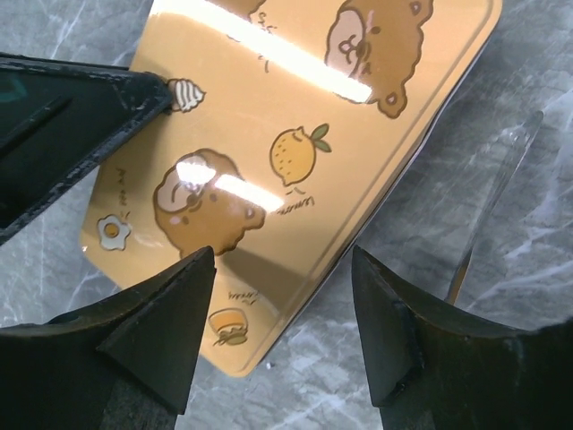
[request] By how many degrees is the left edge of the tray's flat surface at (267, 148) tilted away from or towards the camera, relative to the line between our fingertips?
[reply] 18° away from the camera
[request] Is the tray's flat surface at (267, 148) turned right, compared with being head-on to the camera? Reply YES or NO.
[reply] NO
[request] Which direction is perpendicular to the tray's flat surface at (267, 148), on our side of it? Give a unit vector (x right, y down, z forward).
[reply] (-0.33, 0.24, -0.91)
